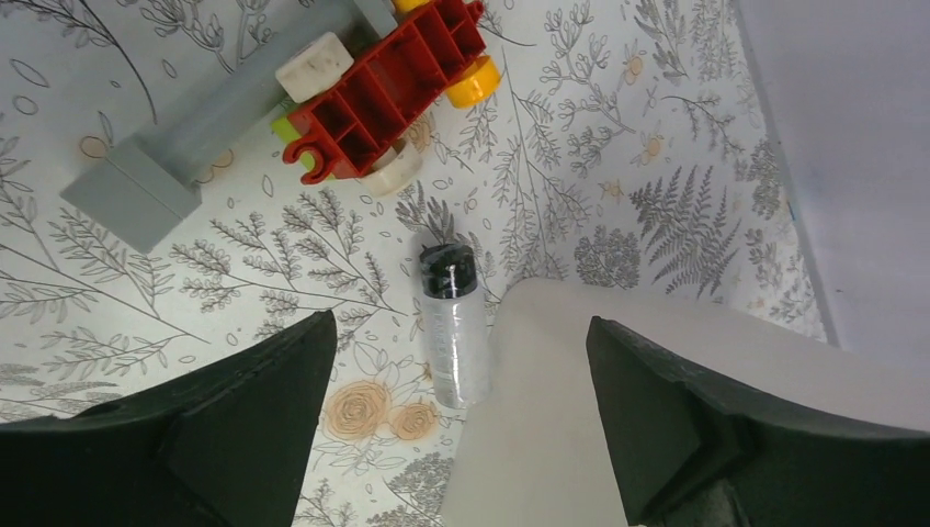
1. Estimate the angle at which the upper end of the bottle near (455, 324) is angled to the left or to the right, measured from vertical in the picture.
Left by 6 degrees.
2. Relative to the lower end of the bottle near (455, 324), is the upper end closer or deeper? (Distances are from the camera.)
Closer.
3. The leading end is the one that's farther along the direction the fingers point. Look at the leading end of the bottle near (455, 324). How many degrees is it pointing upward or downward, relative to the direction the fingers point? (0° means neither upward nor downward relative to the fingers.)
Up by 60 degrees.
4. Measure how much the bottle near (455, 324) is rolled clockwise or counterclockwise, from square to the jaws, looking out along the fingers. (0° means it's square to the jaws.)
CCW by 6 degrees.
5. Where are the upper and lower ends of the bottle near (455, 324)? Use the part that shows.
(447, 244) and (464, 408)
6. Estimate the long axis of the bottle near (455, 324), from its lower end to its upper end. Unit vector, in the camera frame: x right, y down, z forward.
(-0.09, -0.94, -0.33)
